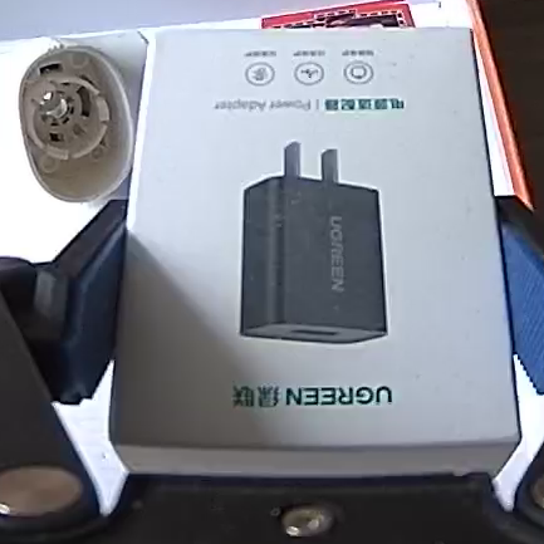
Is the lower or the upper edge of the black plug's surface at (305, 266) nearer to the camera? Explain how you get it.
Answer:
Normal (right, down, forward): [-0.03, -0.44, -0.90]
Result: lower
